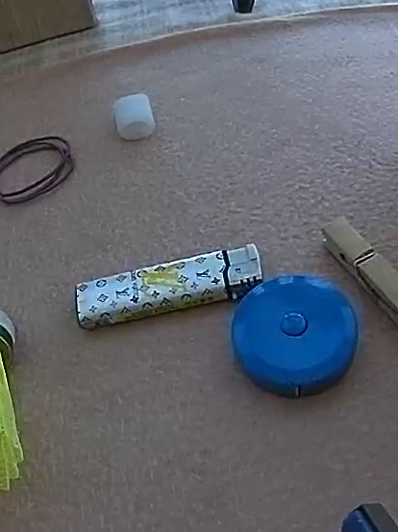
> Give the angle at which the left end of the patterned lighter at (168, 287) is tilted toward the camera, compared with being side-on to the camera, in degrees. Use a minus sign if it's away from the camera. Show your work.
Ends: left (75, 308); right (262, 266)
Axis, right to left (right, down, forward): (-0.98, 0.22, 0.03)
Result: -5
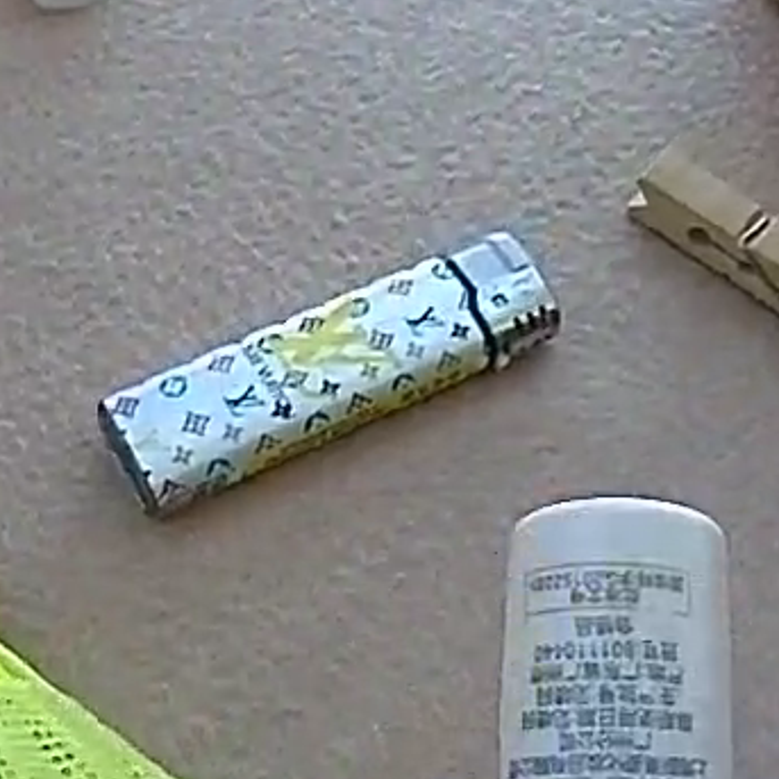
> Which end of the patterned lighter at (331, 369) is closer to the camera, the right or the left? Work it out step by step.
Ends: left (121, 469); right (542, 273)
Axis, right to left (right, down, forward): (-0.84, 0.40, -0.36)
Result: left
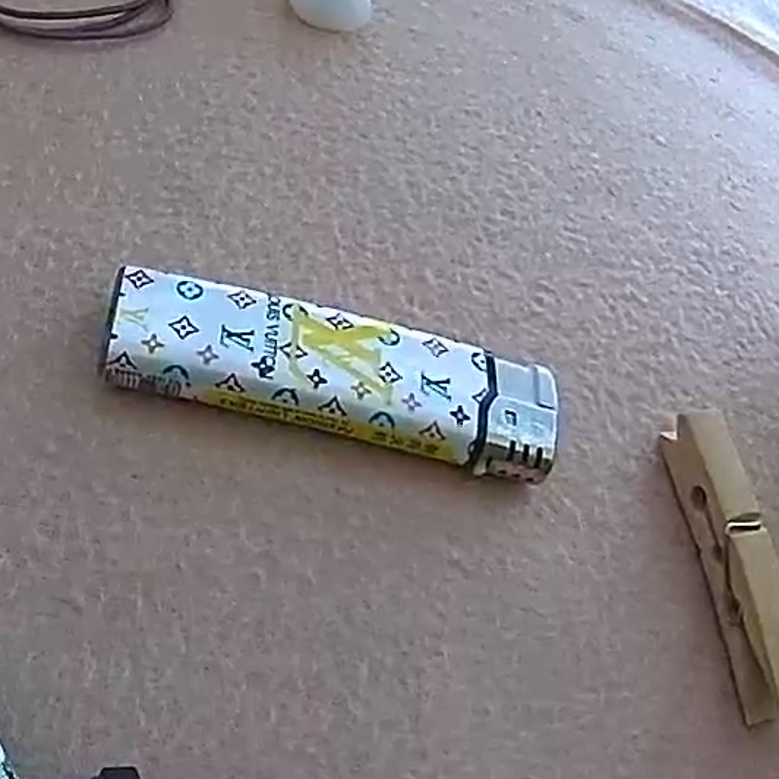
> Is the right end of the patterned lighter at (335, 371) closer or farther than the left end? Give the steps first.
Ends: right (557, 447); left (108, 308)
Axis, left to right (right, down, forward): (0.93, 0.28, 0.23)
Result: farther
